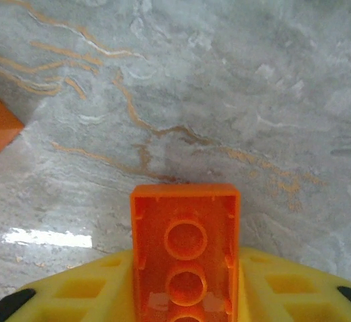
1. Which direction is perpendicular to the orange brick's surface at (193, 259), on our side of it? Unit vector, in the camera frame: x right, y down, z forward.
x=-0.03, y=0.14, z=-0.99
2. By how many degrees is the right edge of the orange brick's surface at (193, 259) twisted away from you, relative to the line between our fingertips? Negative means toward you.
0
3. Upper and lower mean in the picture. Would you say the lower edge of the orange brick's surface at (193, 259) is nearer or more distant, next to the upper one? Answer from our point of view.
more distant
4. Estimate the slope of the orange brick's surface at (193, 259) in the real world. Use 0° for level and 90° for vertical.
2°
